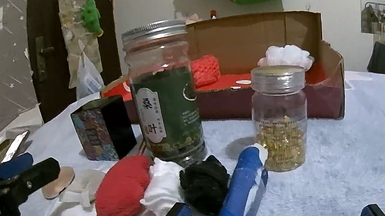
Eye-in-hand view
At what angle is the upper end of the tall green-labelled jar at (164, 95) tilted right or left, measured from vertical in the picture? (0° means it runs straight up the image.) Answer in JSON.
{"direction": "left", "degrees": 12}
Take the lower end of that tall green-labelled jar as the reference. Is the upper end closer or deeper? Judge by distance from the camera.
Closer
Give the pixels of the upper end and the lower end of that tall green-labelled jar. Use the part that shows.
(153, 23) and (183, 167)
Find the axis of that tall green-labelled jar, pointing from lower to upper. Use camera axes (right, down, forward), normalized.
[-0.20, -0.94, -0.26]
